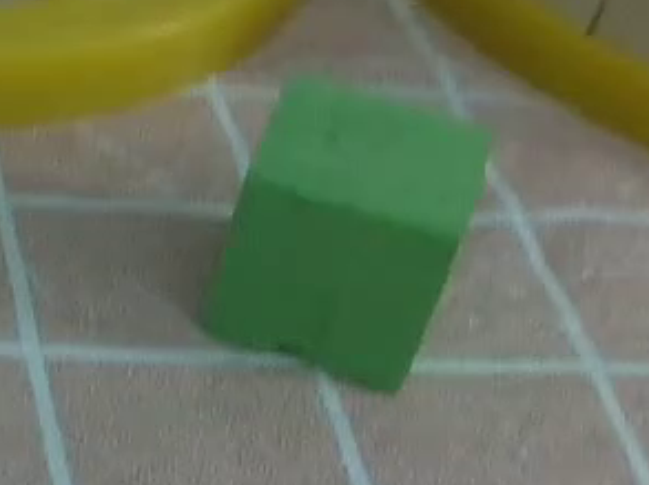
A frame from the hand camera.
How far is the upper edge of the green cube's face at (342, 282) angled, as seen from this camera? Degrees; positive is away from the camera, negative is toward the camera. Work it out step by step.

Normal (right, down, forward): [-0.16, 0.52, -0.84]
Result: -33

